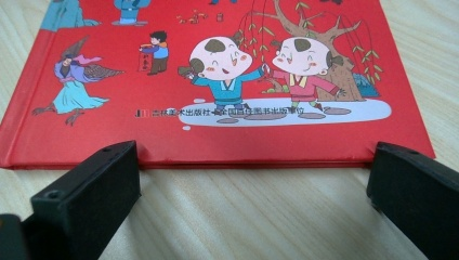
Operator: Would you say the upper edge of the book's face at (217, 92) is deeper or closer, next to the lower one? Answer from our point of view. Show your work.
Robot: Normal (right, down, forward): x=-0.03, y=-0.42, z=-0.91
Result: Deeper.
